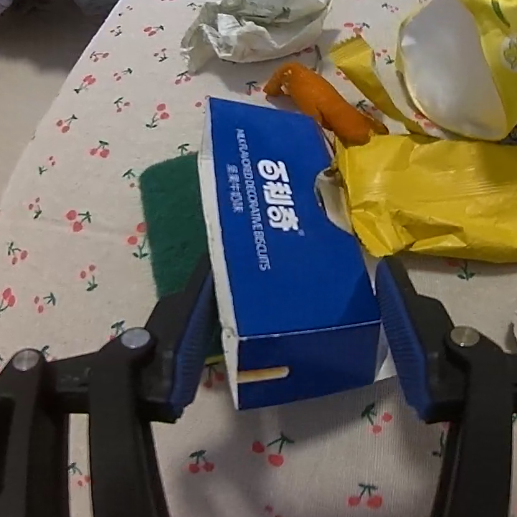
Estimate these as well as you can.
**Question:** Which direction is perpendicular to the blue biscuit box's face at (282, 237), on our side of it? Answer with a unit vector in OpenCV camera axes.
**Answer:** x=0.33, y=-0.44, z=-0.84

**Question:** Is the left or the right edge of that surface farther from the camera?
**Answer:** The right edge.

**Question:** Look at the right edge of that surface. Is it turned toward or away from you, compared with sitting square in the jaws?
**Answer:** Away from me.

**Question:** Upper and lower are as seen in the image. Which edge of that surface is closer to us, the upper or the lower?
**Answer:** The lower edge.

